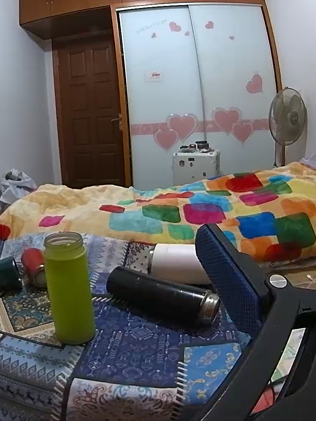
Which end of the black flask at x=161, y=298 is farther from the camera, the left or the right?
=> Left
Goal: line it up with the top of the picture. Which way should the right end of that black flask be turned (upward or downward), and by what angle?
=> Turn it 18° up
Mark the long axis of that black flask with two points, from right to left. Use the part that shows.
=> x=217, y=314 and x=107, y=278
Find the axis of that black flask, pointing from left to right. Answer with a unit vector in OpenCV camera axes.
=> (0.88, 0.15, -0.45)
